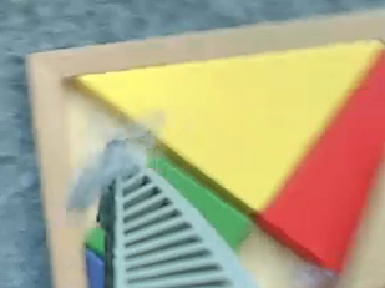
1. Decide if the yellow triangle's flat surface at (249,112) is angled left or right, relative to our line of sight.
right
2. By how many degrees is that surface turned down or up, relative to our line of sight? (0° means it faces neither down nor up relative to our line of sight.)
13° up
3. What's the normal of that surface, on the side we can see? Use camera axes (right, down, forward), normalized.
(0.26, -0.16, -0.95)
